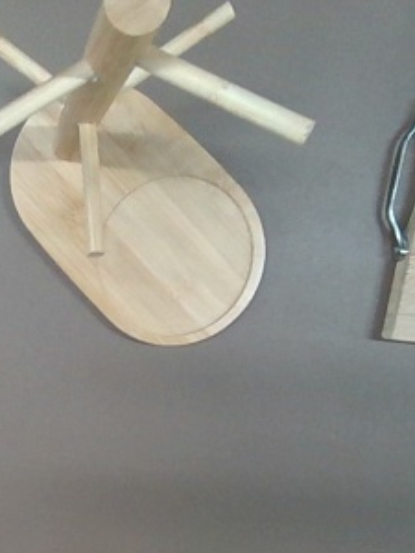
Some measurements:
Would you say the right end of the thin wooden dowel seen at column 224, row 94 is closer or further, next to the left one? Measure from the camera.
Closer
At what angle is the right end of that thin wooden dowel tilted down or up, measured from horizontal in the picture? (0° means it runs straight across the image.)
25 degrees down
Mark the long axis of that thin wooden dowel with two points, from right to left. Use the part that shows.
column 308, row 133 and column 142, row 55
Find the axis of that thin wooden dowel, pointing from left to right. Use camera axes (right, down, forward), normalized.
x=0.86, y=0.50, z=-0.11
